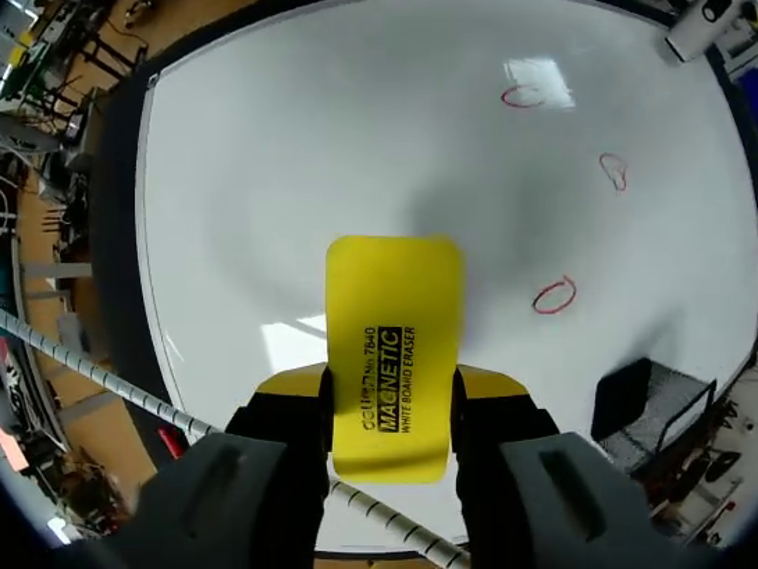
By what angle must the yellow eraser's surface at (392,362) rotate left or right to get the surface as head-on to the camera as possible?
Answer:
turn it 1° right
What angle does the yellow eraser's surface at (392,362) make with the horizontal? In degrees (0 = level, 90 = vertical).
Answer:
2°
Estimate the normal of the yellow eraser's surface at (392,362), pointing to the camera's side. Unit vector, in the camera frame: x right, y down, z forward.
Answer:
[-0.07, 0.06, -1.00]
